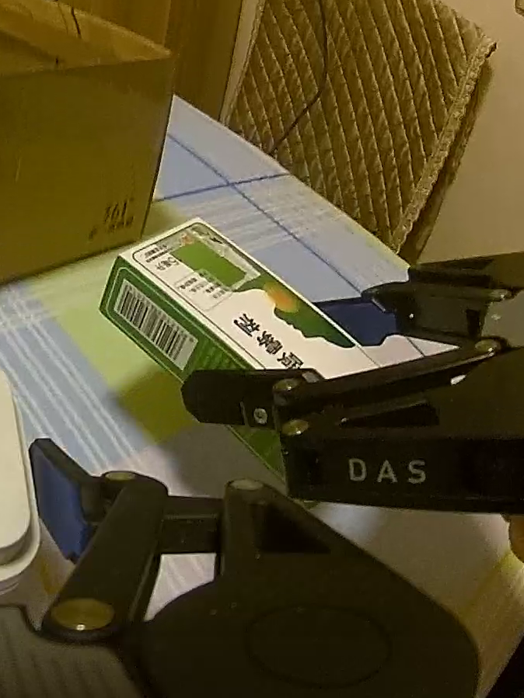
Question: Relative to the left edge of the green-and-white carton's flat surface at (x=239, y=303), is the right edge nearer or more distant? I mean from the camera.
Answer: More distant.

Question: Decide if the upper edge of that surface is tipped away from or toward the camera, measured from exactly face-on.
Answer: Away from the camera.

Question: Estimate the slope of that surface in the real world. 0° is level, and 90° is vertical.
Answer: 2 degrees.

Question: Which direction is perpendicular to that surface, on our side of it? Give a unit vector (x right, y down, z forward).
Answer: (0.42, -0.67, -0.61)

